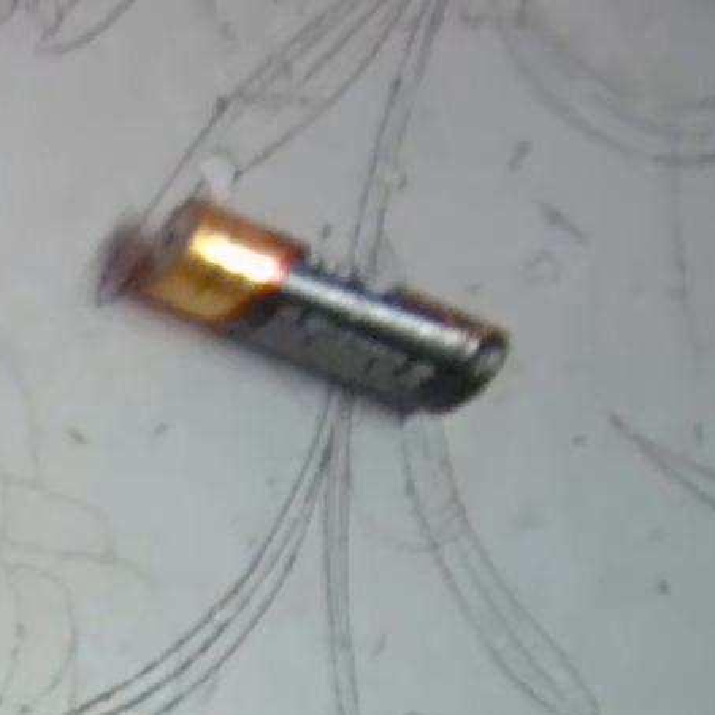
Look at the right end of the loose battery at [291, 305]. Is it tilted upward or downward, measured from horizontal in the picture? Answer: Down
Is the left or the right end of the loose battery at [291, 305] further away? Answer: Right
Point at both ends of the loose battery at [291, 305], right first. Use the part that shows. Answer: [487, 387] and [116, 230]
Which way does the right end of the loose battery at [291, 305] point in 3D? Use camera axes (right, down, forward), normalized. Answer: [0.76, 0.47, 0.46]
